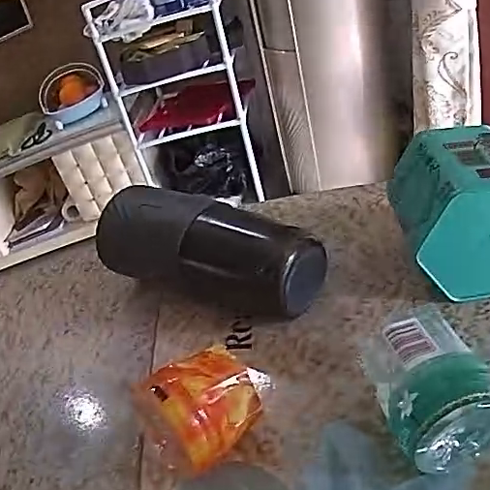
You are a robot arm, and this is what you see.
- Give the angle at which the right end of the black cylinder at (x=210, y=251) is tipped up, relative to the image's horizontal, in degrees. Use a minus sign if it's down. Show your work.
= Ends: right (x=319, y=292); left (x=100, y=215)
Result: -19
